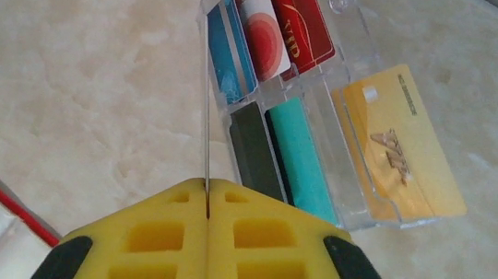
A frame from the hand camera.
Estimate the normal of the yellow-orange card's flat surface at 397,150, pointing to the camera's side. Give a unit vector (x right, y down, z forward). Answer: x=-0.68, y=0.07, z=-0.73
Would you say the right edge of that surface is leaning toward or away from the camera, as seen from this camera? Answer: toward
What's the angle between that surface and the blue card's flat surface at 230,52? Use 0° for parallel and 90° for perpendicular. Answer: 12°
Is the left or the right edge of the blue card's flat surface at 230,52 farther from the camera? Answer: left
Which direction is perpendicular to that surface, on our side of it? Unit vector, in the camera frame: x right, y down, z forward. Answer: x=-0.81, y=0.14, z=-0.58
